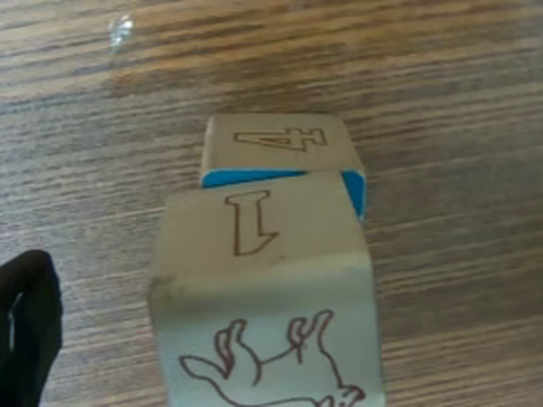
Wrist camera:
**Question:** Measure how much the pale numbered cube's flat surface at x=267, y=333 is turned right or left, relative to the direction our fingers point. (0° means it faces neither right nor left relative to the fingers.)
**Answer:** Right by 6°.

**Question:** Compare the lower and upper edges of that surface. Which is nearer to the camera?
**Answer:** Upper.

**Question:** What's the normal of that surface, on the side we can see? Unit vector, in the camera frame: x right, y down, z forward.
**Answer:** x=0.03, y=0.37, z=-0.93

